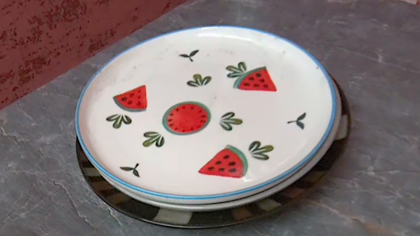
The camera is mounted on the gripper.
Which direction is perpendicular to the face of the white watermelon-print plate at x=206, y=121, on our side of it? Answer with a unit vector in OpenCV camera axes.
(0.01, -0.79, -0.61)
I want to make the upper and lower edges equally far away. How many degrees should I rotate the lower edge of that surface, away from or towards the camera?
Turn it 52° away from the camera
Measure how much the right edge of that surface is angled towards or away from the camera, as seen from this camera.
0°
